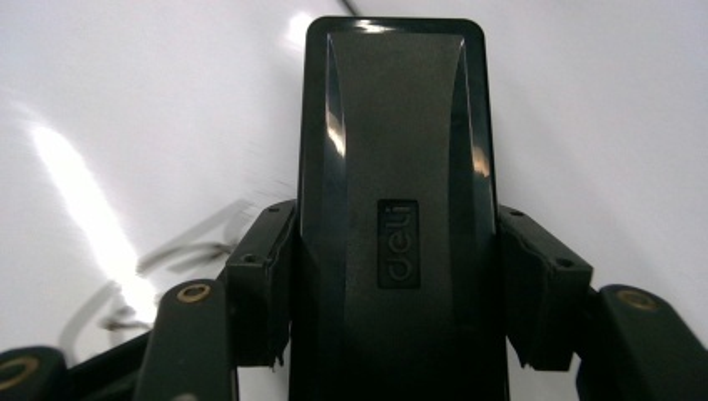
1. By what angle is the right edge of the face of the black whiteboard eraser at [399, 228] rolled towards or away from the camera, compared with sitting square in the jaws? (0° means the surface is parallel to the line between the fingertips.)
1 degree towards the camera
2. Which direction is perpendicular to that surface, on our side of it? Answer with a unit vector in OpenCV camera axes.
(-0.01, -0.21, -0.98)
